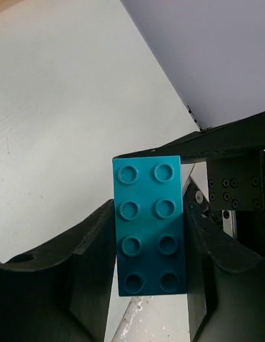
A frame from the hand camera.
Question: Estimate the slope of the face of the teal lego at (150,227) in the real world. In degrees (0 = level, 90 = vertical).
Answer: 46°

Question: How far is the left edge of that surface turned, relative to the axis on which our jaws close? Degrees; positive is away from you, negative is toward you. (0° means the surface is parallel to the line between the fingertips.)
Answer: -3

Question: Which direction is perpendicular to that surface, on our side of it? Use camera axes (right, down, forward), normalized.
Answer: [-0.04, -0.11, -0.99]

